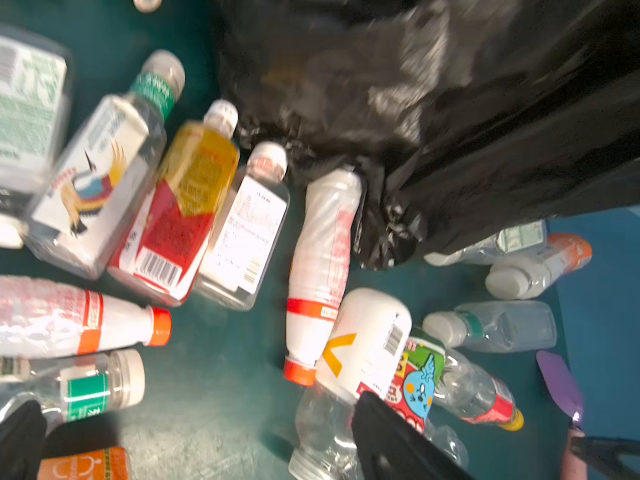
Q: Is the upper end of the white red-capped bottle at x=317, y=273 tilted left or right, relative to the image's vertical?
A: right
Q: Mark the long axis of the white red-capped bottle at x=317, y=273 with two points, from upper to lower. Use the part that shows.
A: x=335, y=168 and x=299, y=384
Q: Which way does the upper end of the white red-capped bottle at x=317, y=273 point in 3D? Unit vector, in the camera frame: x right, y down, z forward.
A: [0.17, -0.97, 0.14]
